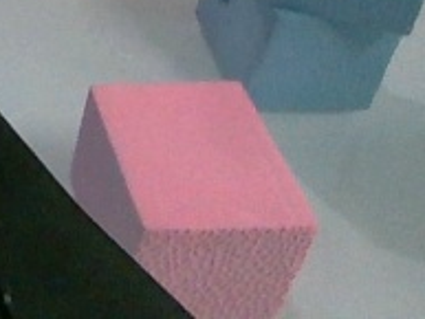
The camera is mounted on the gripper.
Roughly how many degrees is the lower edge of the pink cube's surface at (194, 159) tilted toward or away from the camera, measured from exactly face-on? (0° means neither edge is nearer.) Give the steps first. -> Normal (right, down, forward): [0.21, -0.63, -0.75]
Result: Toward by 40 degrees
